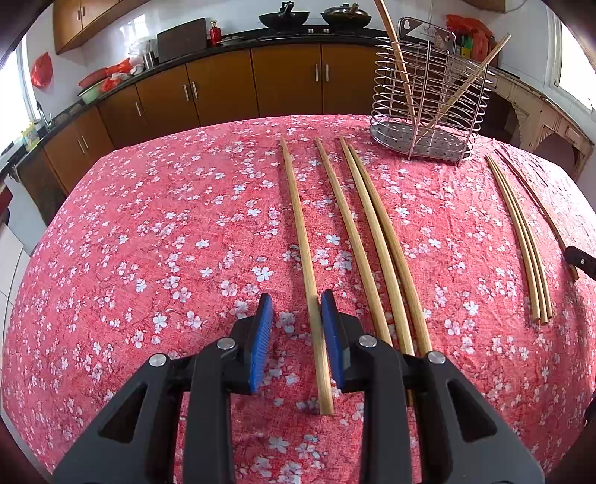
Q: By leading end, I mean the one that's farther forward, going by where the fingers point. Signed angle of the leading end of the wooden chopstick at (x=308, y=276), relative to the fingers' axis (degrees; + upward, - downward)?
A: 35
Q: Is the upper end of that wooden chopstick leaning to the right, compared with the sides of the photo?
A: no
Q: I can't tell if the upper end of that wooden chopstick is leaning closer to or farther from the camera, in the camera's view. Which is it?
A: farther
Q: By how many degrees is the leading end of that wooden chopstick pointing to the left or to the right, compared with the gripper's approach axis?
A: left by 8 deg
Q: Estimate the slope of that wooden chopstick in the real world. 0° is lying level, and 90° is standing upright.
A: 1 deg
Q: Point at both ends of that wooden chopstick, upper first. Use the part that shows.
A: (x=284, y=137) and (x=330, y=414)
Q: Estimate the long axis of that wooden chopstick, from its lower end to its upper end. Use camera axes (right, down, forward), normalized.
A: x=-0.12, y=-0.77, z=0.63
